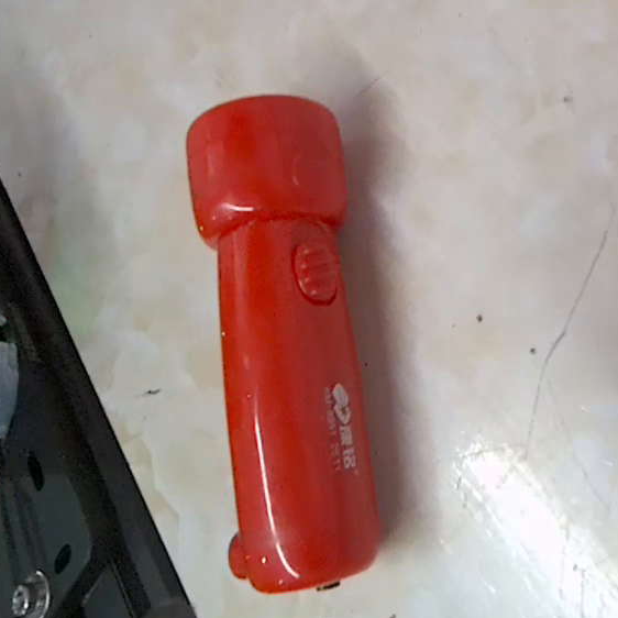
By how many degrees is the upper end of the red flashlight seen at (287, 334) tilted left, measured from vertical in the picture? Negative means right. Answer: 6
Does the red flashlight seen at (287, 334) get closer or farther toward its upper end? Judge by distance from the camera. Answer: Farther
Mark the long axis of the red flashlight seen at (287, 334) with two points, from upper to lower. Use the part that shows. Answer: (262, 96) and (313, 588)
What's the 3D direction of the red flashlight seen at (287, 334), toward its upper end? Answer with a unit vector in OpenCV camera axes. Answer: [-0.12, -0.97, 0.23]
